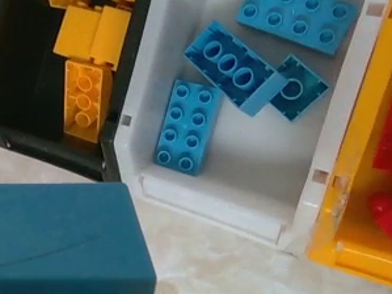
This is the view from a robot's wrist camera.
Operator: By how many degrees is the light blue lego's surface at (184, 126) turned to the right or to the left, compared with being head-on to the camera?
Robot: To the left by 14°
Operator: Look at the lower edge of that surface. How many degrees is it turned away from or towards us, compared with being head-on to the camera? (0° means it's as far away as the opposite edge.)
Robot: 0°
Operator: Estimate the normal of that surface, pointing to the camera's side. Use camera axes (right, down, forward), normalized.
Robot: [-0.21, 0.03, -0.98]
